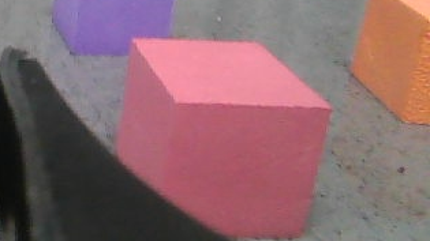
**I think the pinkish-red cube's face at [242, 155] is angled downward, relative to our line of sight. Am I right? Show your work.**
Normal (right, down, forward): x=0.34, y=0.49, z=-0.80
Result: yes

